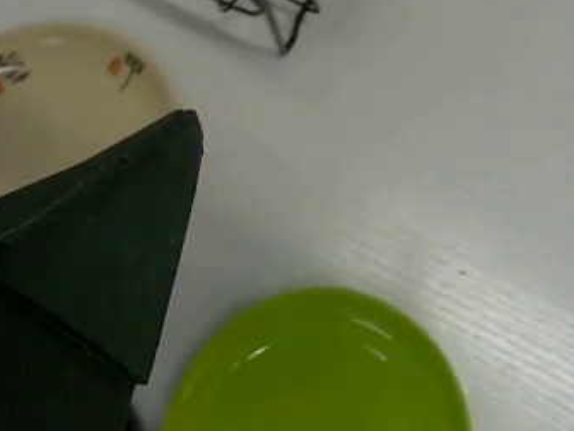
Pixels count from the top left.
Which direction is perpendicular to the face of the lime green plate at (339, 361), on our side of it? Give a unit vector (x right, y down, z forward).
(-0.11, 0.02, -0.99)
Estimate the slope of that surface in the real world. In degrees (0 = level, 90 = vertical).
8°
